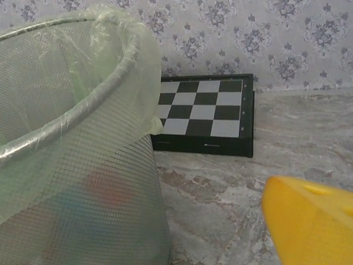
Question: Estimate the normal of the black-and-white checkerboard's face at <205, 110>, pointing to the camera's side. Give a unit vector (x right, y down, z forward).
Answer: x=-0.15, y=-0.74, z=-0.65

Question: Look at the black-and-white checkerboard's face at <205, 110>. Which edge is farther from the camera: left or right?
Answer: The left edge.

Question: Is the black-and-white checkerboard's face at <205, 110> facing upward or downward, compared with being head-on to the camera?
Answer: Upward.

